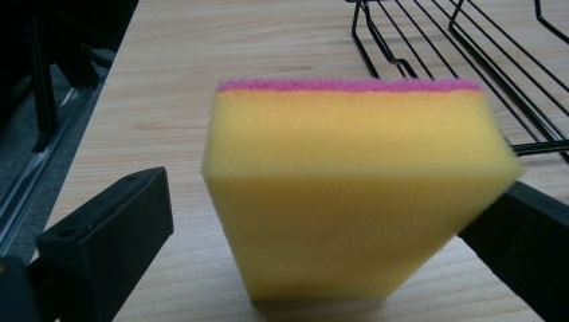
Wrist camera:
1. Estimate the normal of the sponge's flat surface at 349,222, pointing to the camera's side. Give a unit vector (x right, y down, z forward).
(0.04, 0.78, -0.62)
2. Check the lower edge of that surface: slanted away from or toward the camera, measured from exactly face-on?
away from the camera
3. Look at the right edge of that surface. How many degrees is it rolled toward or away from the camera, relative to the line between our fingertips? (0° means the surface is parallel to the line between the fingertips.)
away from the camera by 2°
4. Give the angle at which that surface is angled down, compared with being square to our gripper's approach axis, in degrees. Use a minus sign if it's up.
34
